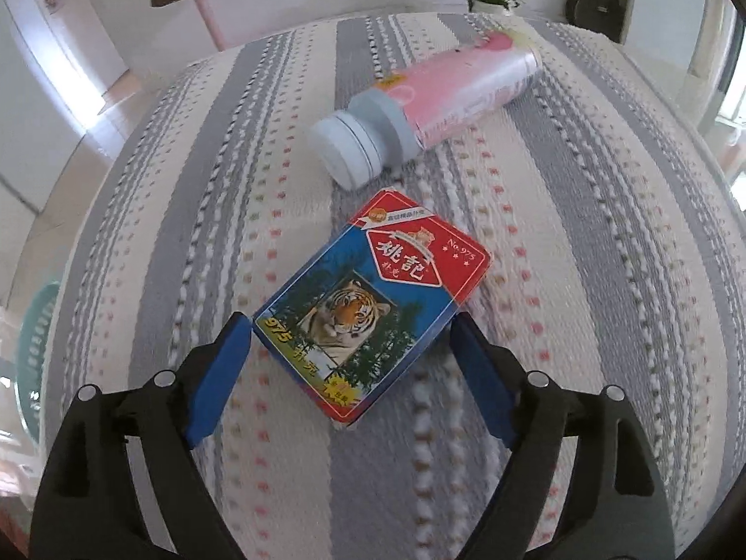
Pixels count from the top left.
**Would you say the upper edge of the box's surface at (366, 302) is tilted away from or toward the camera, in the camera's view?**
away from the camera

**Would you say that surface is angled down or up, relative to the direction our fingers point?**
up

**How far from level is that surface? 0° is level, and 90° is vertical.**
2°

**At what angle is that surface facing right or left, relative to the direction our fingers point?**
10° left

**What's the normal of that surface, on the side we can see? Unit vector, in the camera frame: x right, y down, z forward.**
x=-0.06, y=-0.37, z=-0.92

